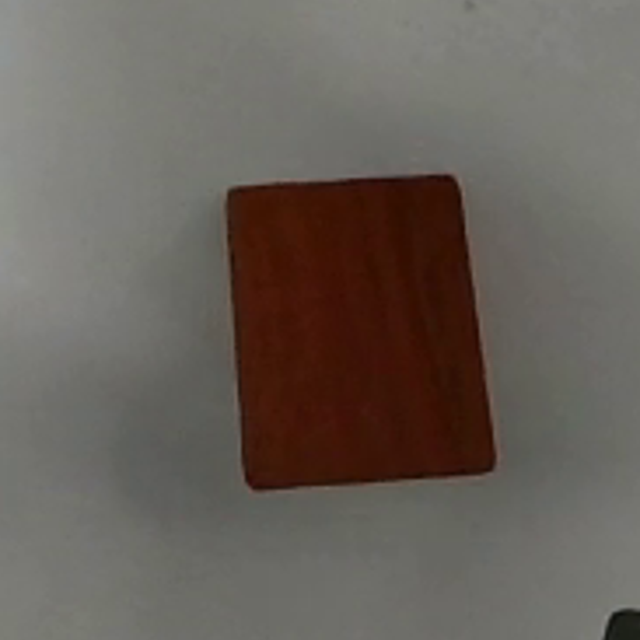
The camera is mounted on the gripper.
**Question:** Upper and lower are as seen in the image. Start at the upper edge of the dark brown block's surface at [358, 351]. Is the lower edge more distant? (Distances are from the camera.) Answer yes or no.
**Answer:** No.

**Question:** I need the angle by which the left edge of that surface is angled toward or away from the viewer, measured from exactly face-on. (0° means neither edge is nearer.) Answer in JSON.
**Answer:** {"direction": "toward", "degrees": 3}

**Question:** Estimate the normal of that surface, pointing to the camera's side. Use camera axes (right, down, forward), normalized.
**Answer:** (0.03, -0.41, -0.91)

